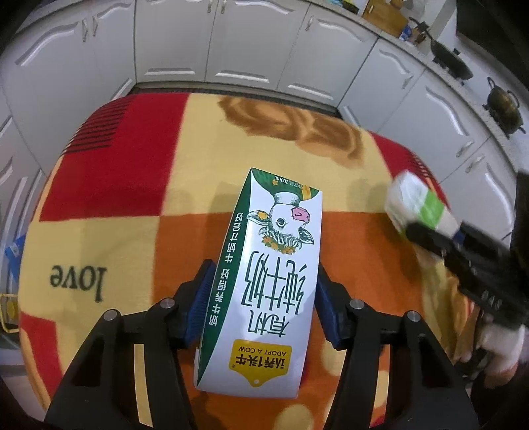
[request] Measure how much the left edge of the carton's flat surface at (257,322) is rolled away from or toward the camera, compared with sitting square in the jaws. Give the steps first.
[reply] Normal (right, down, forward): (0.26, -0.40, -0.88)
Line between the fingertips: (1.00, 0.01, 0.03)
Result: toward the camera by 14°
